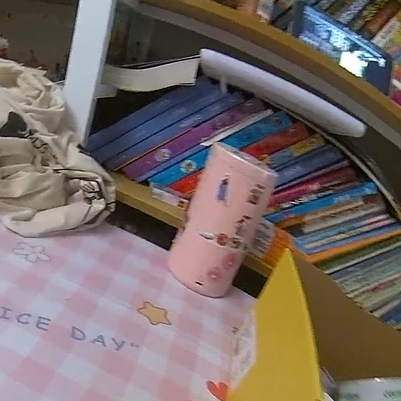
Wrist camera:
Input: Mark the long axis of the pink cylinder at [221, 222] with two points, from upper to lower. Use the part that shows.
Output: [248, 155] and [190, 288]
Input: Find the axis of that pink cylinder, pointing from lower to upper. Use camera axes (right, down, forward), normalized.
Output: (0.39, -0.89, -0.24)
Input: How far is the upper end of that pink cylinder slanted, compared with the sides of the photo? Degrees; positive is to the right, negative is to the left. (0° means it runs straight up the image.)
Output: 23
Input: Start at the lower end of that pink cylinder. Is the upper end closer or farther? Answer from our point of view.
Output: closer
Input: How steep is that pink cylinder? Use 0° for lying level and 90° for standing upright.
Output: 89°
